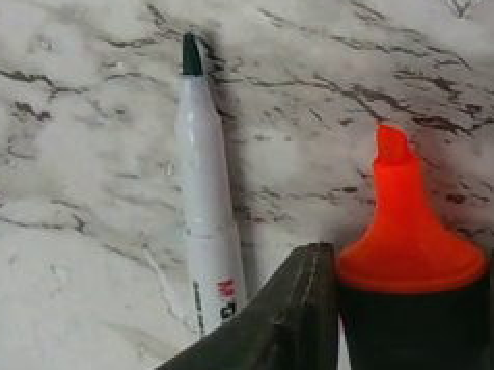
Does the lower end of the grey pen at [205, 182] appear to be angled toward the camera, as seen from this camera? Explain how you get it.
Ends: lower [222, 331]; upper [189, 34]
Axis, upper to lower (right, down, forward): x=0.09, y=0.93, z=0.35
Result: no
